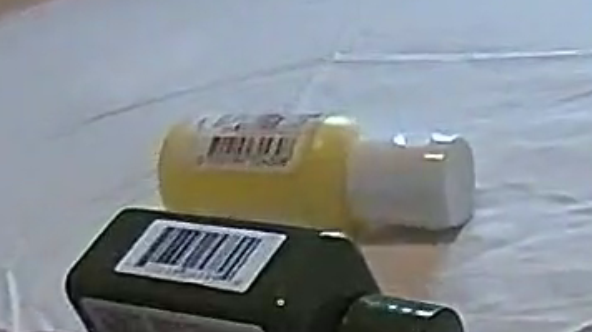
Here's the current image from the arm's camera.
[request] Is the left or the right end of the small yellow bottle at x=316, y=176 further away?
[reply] Left
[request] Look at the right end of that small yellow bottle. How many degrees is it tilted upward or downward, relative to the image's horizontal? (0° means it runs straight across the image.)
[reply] 7° down
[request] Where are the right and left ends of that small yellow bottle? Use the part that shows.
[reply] x=474, y=196 and x=158, y=158
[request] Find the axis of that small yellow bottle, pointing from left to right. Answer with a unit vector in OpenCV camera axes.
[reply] [0.91, 0.12, -0.40]
